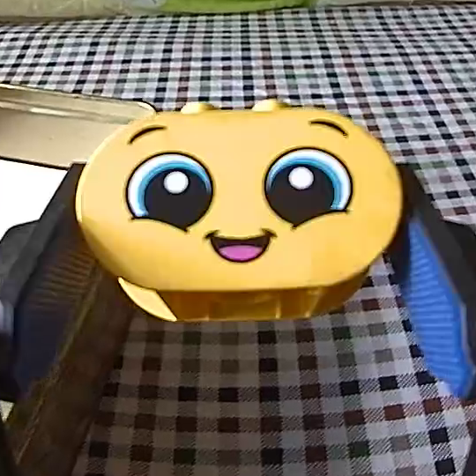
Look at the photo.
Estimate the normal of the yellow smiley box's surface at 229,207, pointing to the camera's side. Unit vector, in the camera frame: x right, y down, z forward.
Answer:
(-0.04, -0.30, -0.95)
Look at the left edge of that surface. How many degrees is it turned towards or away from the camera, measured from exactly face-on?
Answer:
4 degrees away from the camera
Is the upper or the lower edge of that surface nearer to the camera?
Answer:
the lower edge
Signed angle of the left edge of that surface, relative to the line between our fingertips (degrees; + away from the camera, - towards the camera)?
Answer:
3
